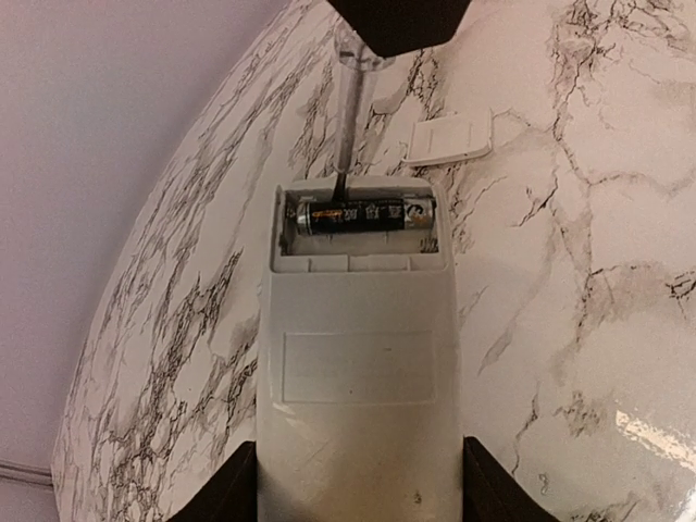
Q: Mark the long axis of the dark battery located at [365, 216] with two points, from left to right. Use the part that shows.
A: [296, 222] and [433, 212]
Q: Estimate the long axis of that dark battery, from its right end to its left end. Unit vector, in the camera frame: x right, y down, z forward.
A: (-1.00, 0.07, 0.03)
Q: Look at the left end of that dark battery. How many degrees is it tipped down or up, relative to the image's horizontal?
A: 4° down
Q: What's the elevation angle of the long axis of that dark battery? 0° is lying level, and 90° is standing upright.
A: 32°
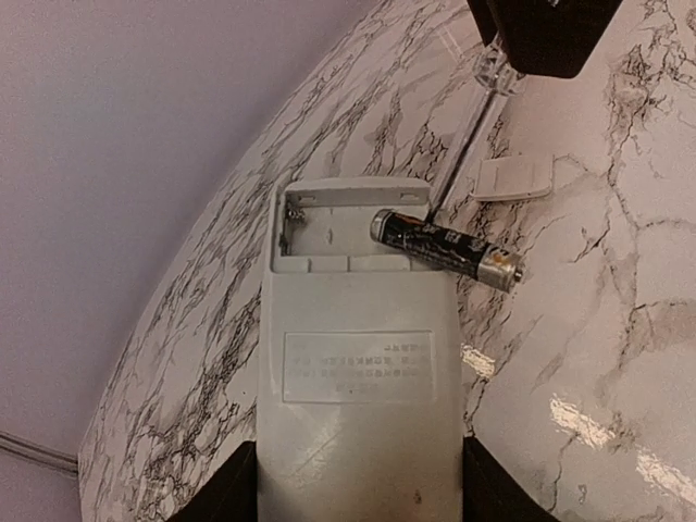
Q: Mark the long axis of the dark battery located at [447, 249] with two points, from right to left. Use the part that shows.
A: [521, 276] and [371, 223]
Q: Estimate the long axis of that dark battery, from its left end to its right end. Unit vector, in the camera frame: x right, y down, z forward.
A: (0.75, 0.32, -0.57)
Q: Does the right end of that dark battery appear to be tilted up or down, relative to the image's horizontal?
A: down
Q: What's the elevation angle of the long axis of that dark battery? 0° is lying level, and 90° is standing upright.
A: 15°
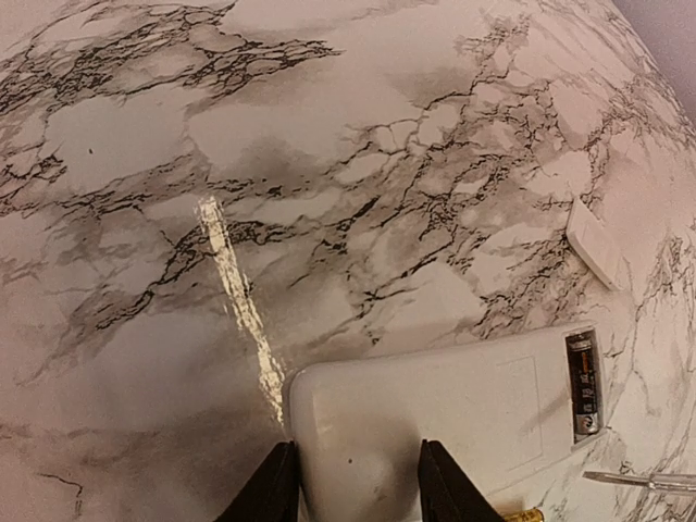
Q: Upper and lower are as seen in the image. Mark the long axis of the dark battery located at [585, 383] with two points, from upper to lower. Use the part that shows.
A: [580, 331] and [587, 436]
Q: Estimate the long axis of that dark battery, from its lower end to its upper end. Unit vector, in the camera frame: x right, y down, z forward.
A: (-0.09, -0.97, 0.23)
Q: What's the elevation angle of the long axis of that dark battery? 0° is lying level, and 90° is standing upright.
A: 1°
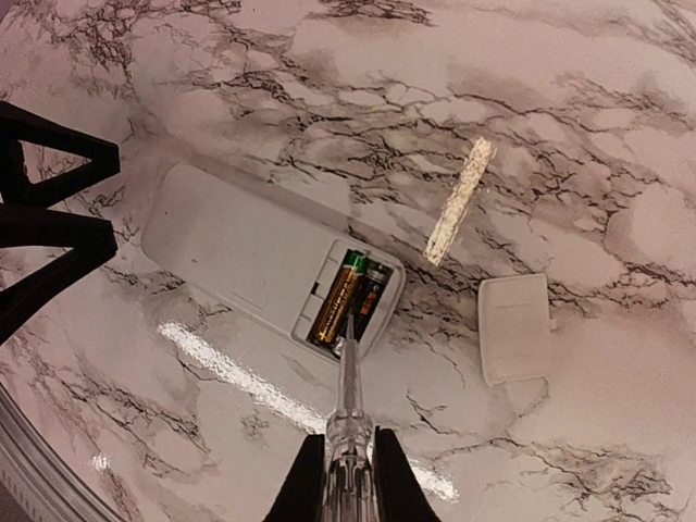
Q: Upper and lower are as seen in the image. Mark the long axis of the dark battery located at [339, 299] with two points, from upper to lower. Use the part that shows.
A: [360, 252] and [318, 345]
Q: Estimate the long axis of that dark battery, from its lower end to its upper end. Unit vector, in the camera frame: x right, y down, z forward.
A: (0.40, -0.91, -0.03)
